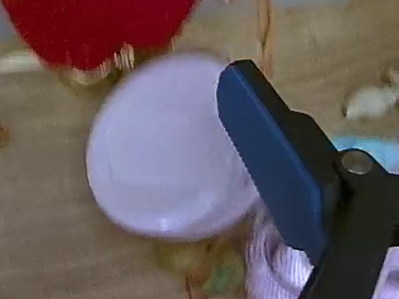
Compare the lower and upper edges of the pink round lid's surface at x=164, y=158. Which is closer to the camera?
Lower

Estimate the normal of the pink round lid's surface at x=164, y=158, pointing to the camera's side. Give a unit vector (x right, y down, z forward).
(0.05, -0.30, -0.95)

